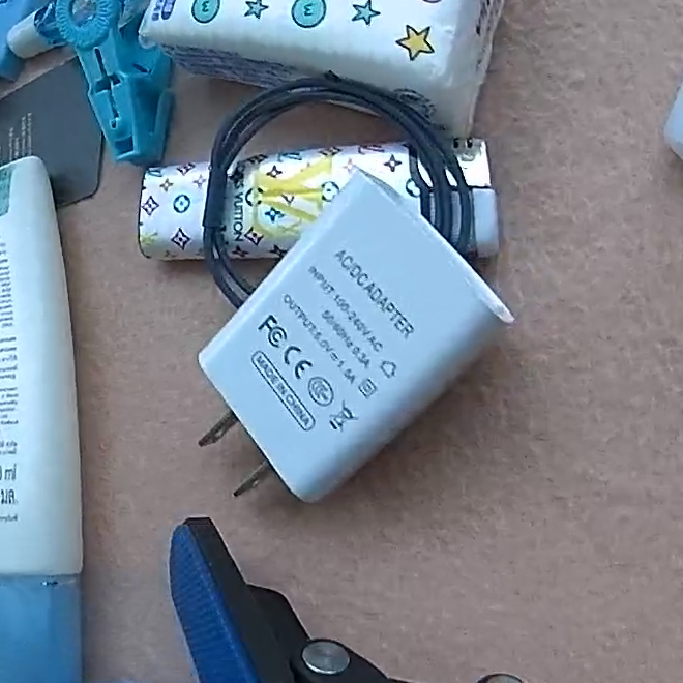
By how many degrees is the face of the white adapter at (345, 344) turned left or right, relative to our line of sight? left by 20 degrees
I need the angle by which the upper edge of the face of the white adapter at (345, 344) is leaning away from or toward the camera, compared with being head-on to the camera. toward the camera by 2 degrees
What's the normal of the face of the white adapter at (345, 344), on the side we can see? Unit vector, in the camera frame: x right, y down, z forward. [-0.35, 0.04, -0.94]
